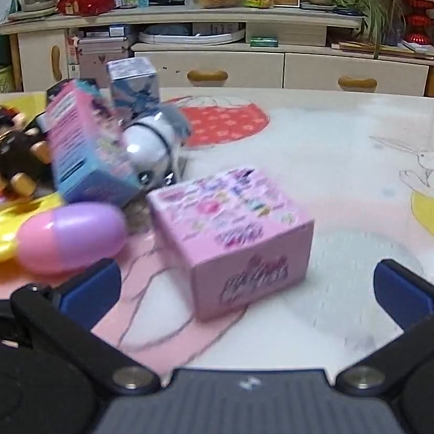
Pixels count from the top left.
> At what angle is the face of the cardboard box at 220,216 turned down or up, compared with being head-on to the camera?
50° up
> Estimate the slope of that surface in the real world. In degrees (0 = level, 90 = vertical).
1°
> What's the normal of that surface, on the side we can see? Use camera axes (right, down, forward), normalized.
(-0.04, -0.76, -0.65)
